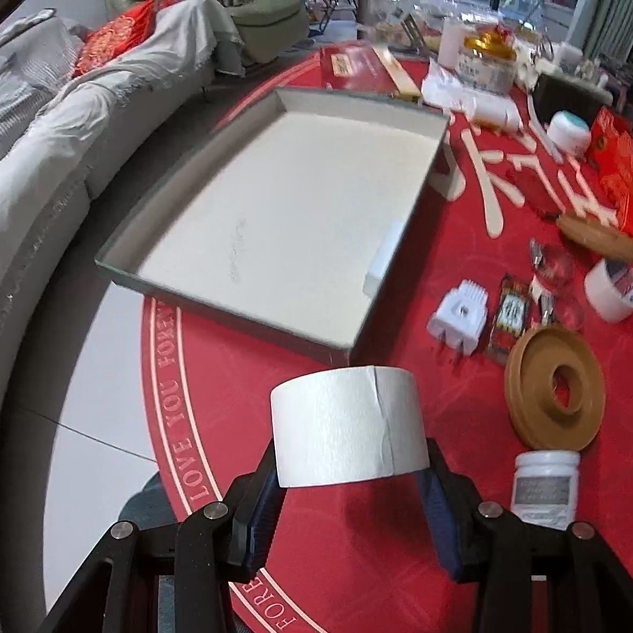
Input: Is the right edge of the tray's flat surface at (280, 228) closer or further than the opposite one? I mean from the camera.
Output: Closer
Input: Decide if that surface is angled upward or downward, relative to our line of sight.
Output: Upward
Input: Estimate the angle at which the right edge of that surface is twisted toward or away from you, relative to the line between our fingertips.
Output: 1 degree away from me
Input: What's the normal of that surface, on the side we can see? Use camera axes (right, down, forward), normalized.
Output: x=-0.07, y=-0.48, z=-0.87
